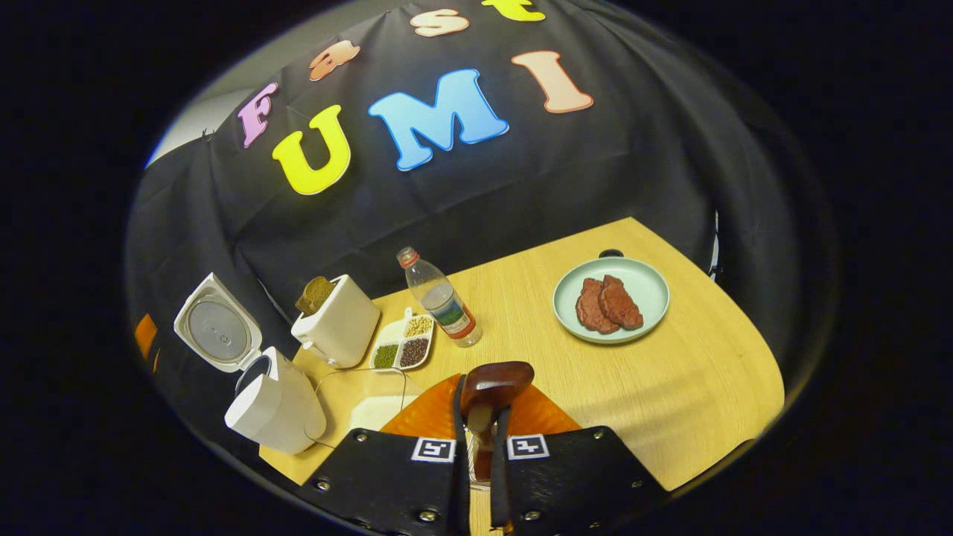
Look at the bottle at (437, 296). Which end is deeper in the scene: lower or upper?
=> lower
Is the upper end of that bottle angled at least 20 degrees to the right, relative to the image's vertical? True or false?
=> false
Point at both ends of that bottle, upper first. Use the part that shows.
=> (401, 249) and (476, 342)
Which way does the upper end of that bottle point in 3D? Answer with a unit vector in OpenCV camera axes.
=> x=-0.47, y=-0.80, z=-0.37
